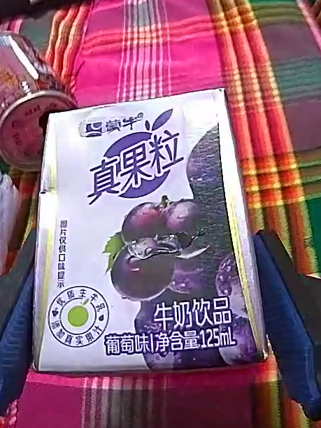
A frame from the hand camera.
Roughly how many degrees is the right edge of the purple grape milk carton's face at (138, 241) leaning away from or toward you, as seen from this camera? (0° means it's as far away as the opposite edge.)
12 degrees toward me
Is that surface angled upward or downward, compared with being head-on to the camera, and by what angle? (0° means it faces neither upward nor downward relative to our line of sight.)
19 degrees upward
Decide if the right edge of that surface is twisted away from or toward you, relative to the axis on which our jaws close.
toward me
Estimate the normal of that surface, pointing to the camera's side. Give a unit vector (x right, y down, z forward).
(-0.15, -0.38, -0.91)
